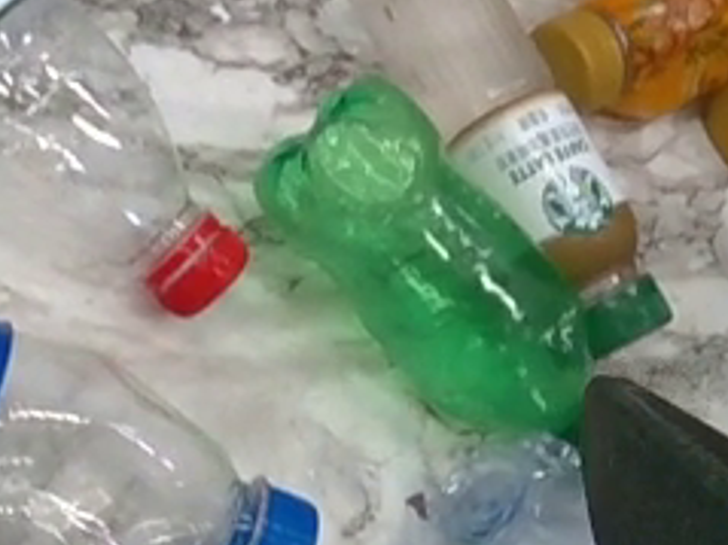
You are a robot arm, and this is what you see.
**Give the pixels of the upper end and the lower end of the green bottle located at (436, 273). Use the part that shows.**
(302, 120) and (574, 430)

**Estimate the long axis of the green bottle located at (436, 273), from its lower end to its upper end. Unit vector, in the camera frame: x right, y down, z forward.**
[-0.64, -0.72, -0.26]

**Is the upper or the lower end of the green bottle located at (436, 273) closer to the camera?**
Upper

